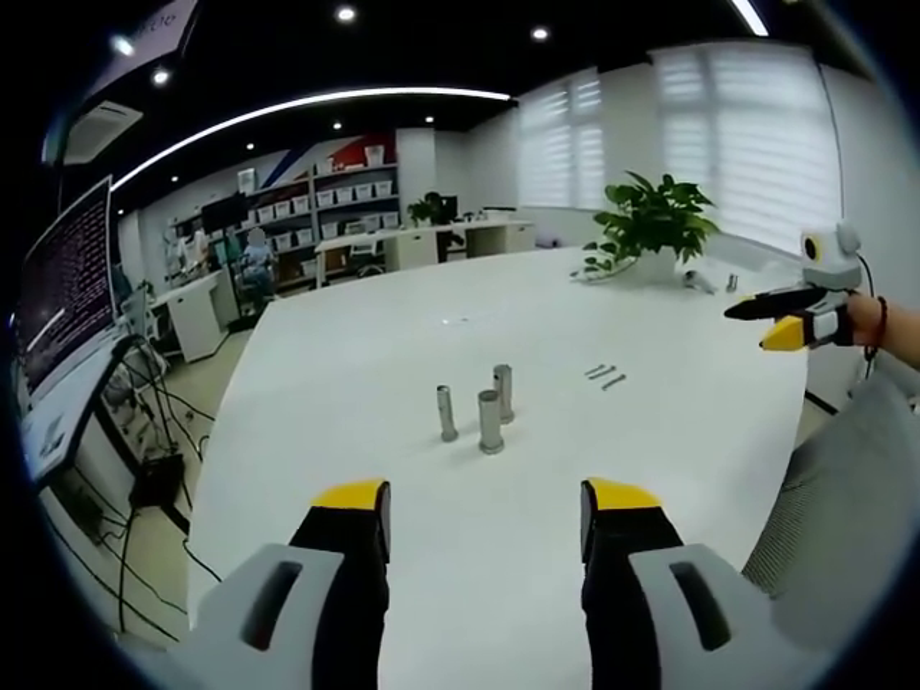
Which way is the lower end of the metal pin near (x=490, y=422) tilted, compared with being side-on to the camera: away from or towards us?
Away from us
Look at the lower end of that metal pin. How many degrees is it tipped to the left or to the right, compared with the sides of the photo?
2° to the right
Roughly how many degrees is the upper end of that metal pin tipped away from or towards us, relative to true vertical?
1° away from us
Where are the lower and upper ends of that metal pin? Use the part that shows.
(x=491, y=453) and (x=488, y=390)
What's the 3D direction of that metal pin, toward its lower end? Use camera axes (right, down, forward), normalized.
x=0.08, y=0.90, z=0.43
